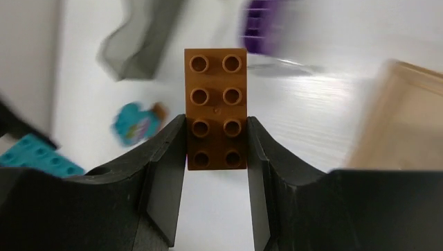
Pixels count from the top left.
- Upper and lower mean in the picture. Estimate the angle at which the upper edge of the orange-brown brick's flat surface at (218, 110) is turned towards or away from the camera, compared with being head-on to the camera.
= towards the camera by 9°
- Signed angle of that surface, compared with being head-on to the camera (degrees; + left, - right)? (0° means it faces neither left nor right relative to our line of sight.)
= 2
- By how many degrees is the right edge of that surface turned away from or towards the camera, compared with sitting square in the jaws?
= 0°
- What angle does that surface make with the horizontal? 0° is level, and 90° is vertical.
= 39°
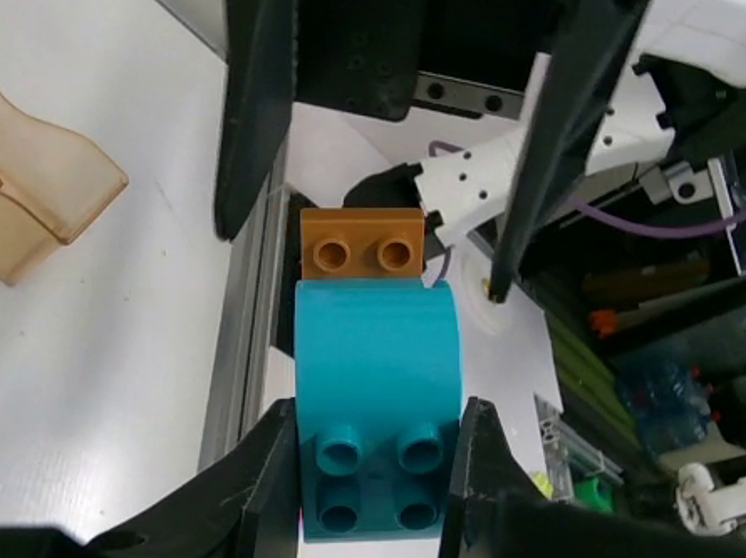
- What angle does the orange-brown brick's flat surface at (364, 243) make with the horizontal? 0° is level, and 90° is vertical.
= 66°
